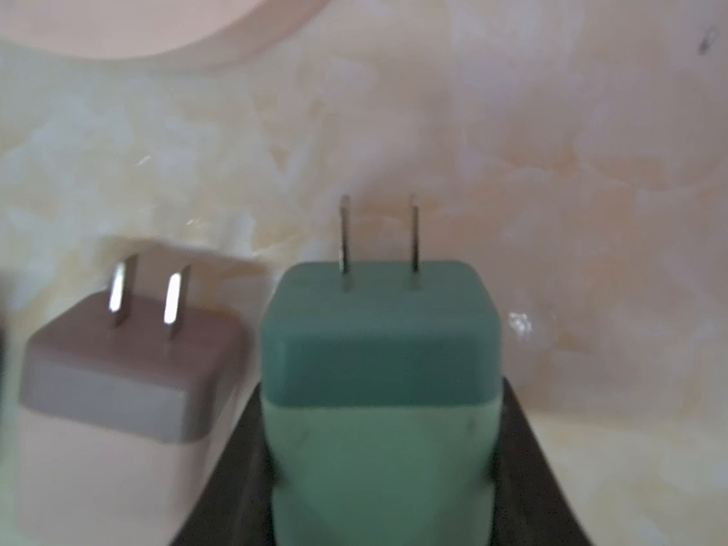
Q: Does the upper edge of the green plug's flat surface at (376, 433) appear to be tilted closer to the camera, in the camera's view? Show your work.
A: Normal (right, down, forward): [-0.03, 0.35, -0.94]
Result: Yep
